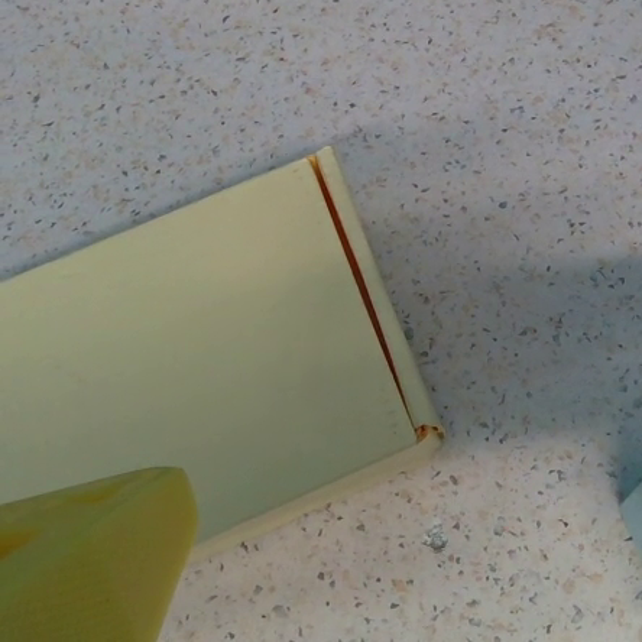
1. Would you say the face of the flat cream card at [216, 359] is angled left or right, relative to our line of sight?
left
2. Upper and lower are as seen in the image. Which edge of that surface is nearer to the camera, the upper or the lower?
lower
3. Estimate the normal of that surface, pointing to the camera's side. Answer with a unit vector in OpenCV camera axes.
(-0.29, -0.27, -0.92)
